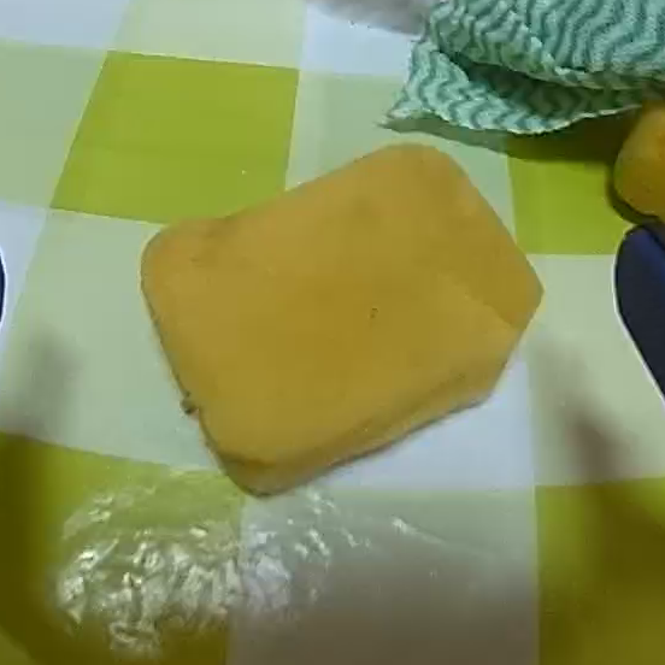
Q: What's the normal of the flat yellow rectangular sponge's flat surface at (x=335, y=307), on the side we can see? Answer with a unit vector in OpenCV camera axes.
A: [0.10, -0.37, -0.92]
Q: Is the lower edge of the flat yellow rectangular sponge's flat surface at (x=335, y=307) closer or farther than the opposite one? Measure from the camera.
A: Closer.
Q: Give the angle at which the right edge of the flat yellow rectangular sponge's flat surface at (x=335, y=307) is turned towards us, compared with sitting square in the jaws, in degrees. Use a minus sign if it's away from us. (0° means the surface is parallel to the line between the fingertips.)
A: -3
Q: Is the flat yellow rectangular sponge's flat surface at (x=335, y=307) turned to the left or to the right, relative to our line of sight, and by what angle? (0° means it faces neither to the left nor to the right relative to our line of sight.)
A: Right by 6 degrees.
